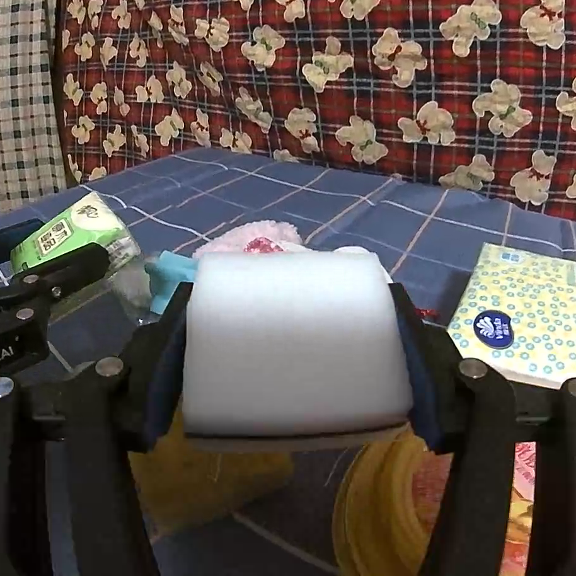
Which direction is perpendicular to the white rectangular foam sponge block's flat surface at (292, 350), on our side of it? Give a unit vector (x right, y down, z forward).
(0.04, -0.62, -0.78)
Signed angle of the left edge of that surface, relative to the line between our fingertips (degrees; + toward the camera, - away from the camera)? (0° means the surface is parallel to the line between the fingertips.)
2
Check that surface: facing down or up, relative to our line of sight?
Up.
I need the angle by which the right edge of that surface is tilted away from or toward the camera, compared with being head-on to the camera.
Away by 3 degrees.
